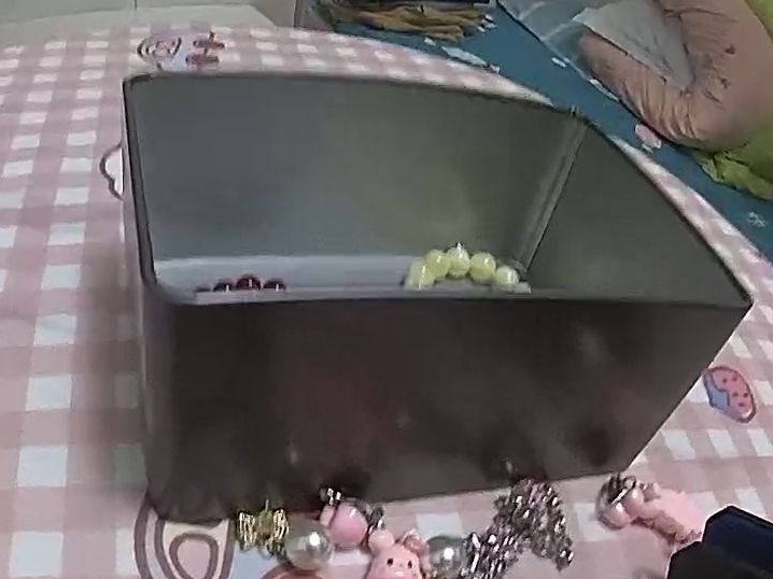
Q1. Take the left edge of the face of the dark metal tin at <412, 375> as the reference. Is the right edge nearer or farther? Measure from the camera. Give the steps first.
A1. Normal (right, down, forward): x=0.31, y=0.65, z=-0.69
Result: farther

